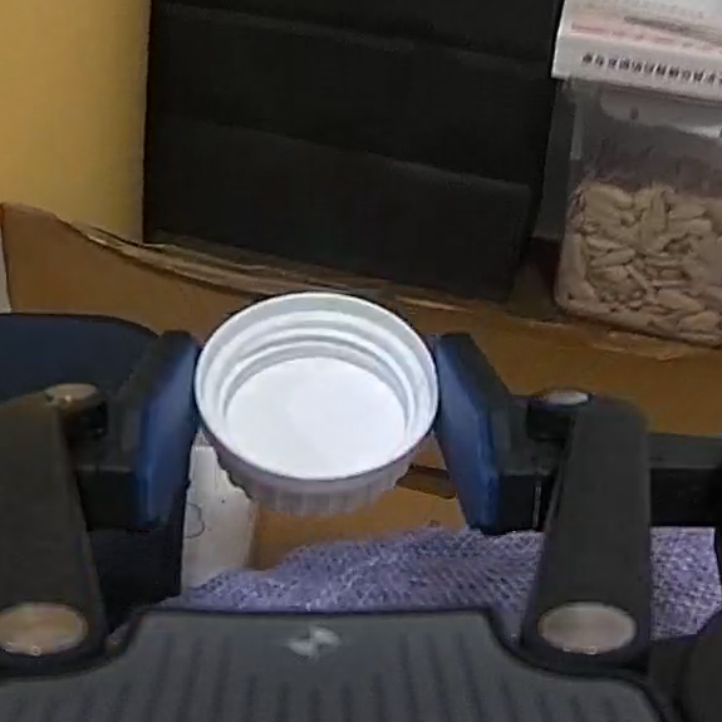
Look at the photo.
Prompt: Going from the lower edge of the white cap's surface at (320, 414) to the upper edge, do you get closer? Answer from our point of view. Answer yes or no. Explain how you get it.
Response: Normal (right, down, forward): x=0.07, y=-0.70, z=-0.71
Result: no

